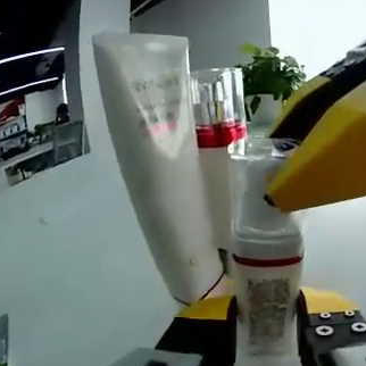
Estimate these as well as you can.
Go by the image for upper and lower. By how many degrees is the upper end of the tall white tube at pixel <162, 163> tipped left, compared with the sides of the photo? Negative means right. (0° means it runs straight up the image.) 13
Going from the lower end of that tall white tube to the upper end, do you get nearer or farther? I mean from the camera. nearer
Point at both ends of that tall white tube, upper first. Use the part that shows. <142, 24> and <204, 297>
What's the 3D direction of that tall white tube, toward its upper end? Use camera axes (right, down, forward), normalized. [-0.22, -0.93, -0.30]
